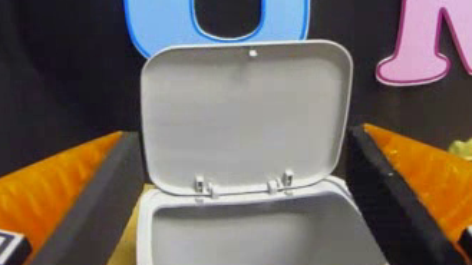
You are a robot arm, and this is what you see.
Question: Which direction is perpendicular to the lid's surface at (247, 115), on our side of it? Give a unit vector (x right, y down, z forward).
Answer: x=0.22, y=0.52, z=-0.82

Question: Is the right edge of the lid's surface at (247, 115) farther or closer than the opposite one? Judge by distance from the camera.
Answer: farther

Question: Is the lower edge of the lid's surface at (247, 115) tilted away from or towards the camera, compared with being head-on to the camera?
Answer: away from the camera

